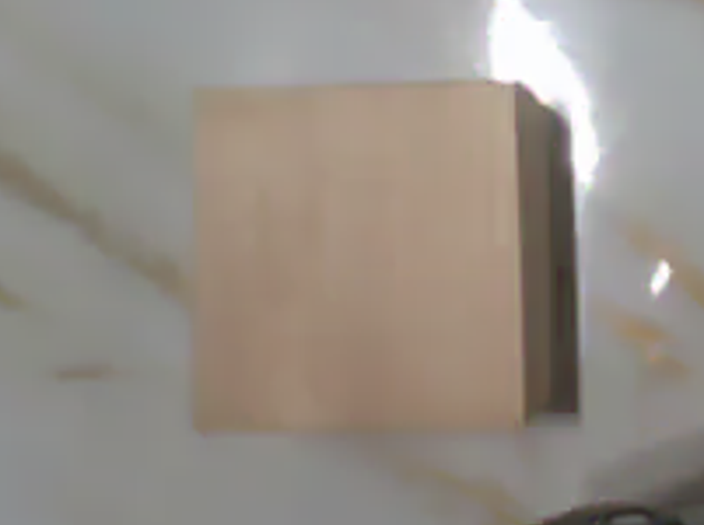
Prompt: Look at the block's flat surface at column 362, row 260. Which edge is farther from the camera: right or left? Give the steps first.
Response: Normal (right, down, forward): x=-0.24, y=-0.05, z=-0.97
Result: The left edge.

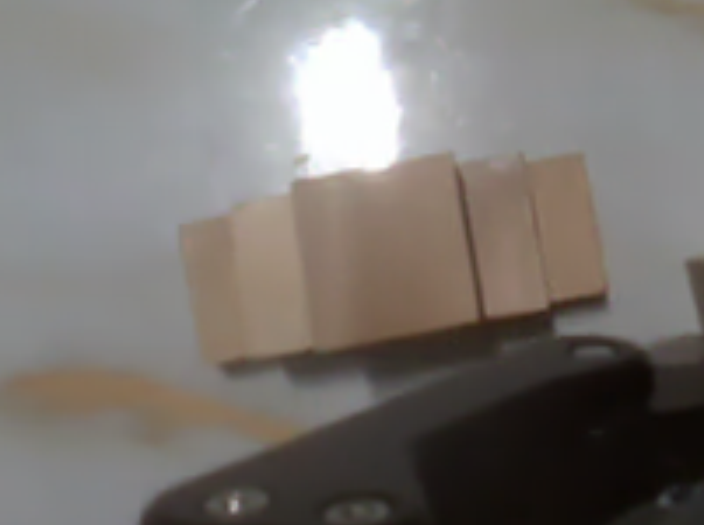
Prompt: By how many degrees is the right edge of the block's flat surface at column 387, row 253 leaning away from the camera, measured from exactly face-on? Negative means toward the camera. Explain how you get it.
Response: Normal (right, down, forward): x=-0.05, y=-0.02, z=-1.00
Result: -2

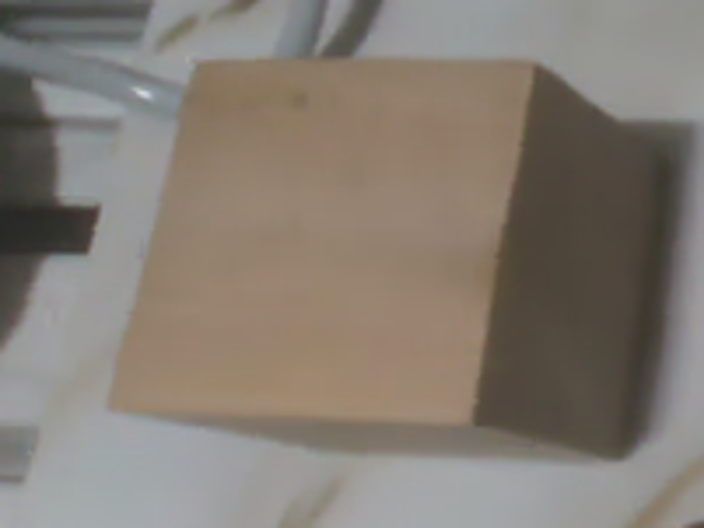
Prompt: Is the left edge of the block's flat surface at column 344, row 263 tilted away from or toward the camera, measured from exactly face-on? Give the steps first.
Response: Normal (right, down, forward): x=-0.51, y=-0.25, z=-0.82
Result: Away from the camera.

